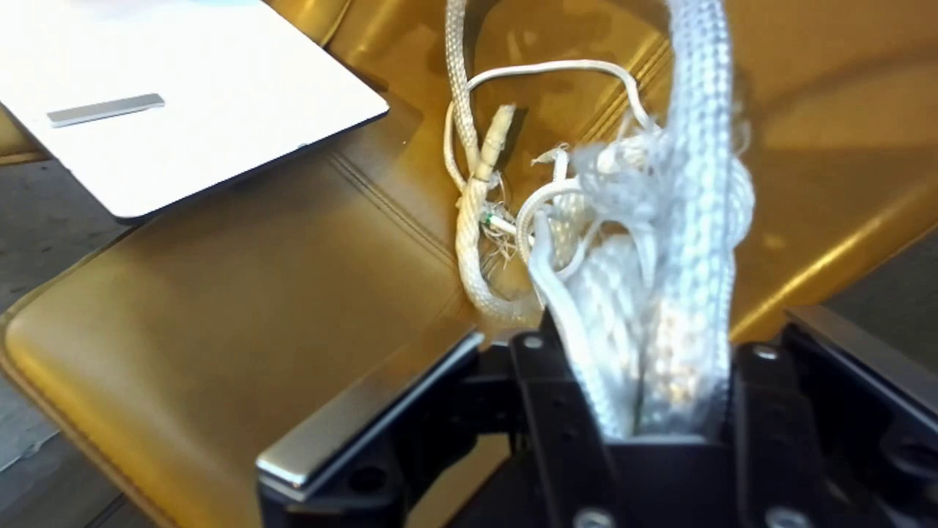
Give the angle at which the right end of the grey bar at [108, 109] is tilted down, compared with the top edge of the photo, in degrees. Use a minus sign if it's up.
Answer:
-11
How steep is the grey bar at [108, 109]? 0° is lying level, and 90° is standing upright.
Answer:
65°
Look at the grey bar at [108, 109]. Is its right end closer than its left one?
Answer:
No
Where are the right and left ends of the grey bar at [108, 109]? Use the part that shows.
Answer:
[163, 98] and [49, 121]
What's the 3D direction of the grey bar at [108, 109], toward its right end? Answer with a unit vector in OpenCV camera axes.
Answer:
(0.57, -0.41, 0.71)
